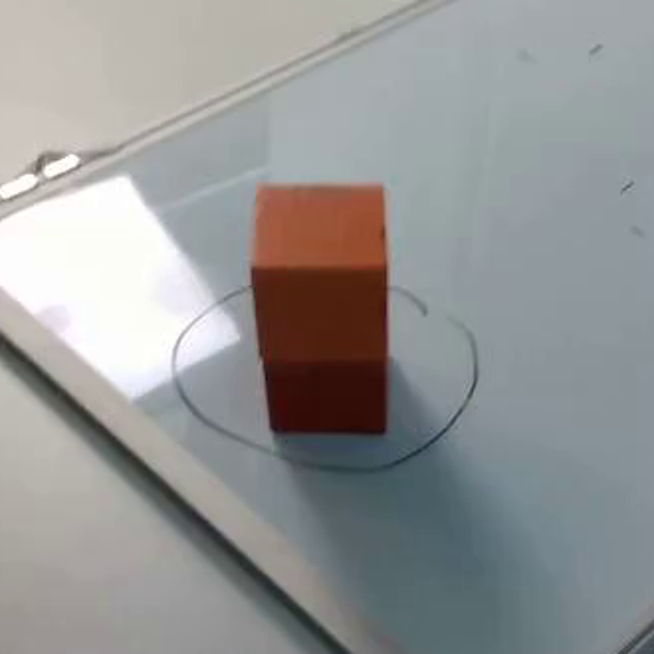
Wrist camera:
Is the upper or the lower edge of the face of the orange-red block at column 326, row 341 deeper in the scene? Lower.
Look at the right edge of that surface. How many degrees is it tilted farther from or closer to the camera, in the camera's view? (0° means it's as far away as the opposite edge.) 1 deg closer.
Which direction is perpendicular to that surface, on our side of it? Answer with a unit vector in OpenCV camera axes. (-0.02, 0.72, -0.69)
